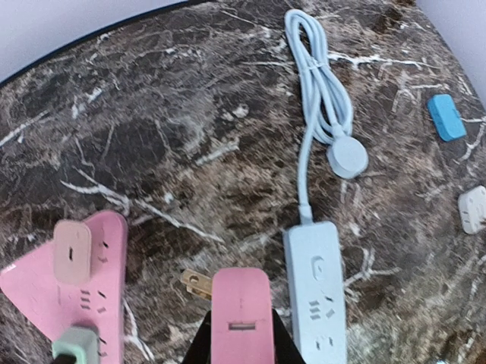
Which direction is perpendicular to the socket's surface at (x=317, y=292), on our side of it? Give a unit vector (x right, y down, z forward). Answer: x=0.13, y=-0.20, z=-0.97
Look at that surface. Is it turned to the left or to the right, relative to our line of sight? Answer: to the right
